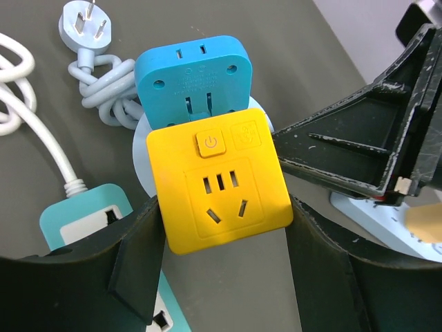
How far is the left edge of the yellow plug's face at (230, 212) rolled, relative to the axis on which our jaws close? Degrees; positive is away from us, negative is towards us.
-5
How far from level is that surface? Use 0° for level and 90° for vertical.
22°.
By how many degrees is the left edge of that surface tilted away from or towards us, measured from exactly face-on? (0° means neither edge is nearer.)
5° towards.
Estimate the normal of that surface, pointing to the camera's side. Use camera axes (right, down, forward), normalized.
x=0.05, y=-0.18, z=-0.98
